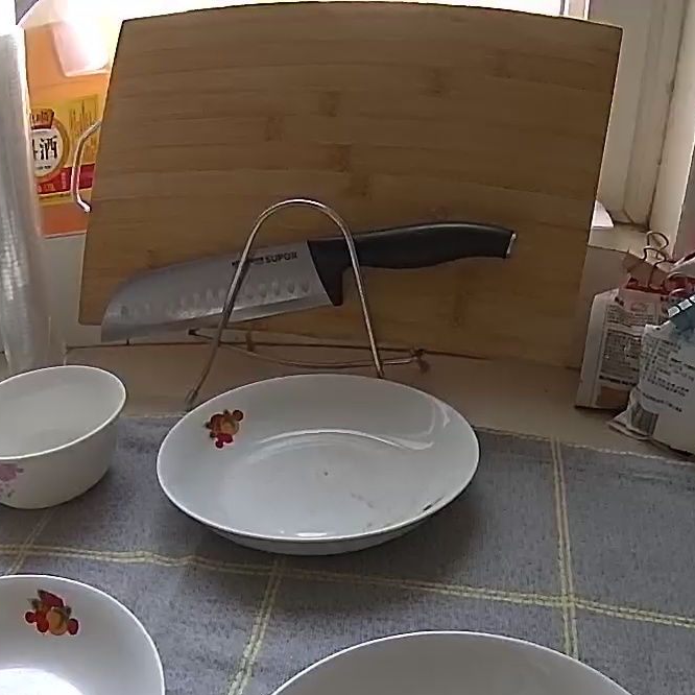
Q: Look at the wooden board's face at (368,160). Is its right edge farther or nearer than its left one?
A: nearer
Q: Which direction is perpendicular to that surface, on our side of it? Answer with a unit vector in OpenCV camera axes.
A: (-0.25, 0.02, -0.97)
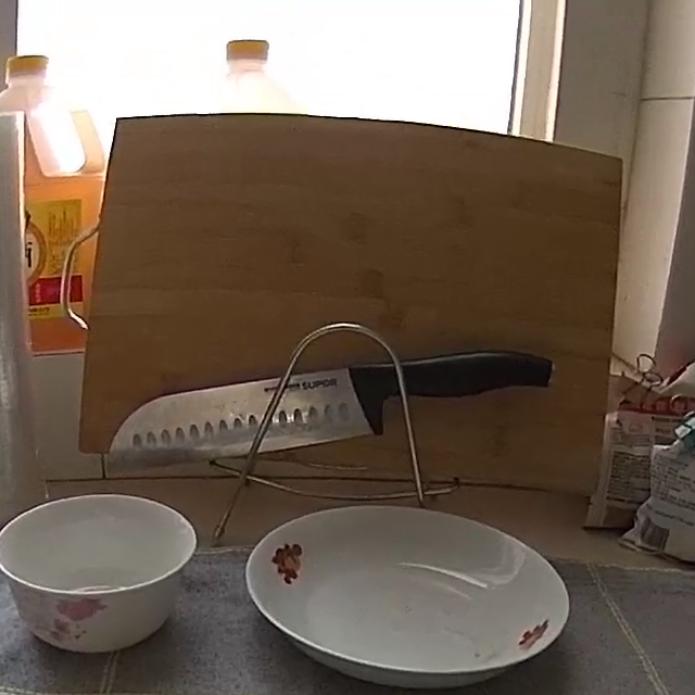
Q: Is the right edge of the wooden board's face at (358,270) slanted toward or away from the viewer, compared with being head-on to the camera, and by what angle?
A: 0 deg
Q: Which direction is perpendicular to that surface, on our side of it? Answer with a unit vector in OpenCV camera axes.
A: (-0.01, -0.14, -0.99)
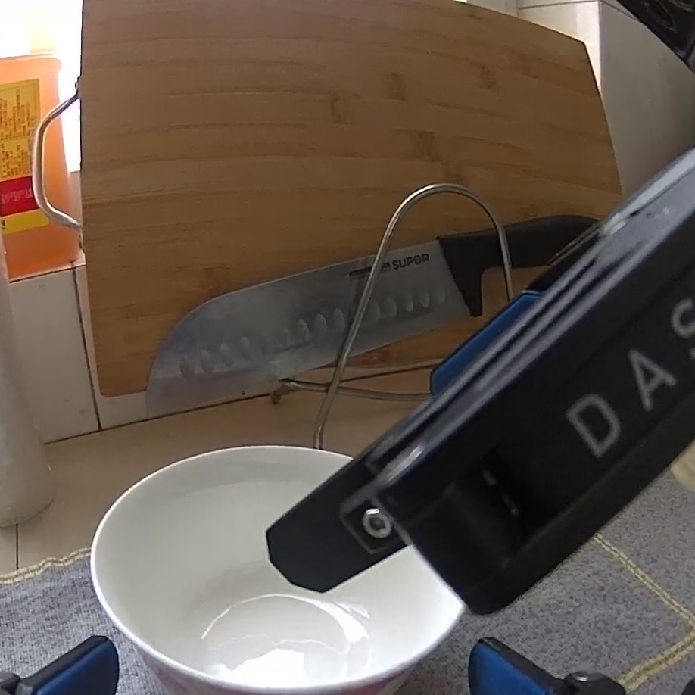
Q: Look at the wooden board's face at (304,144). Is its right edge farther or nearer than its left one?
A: farther
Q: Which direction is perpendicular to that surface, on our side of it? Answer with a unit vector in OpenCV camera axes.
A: (0.35, -0.06, -0.93)
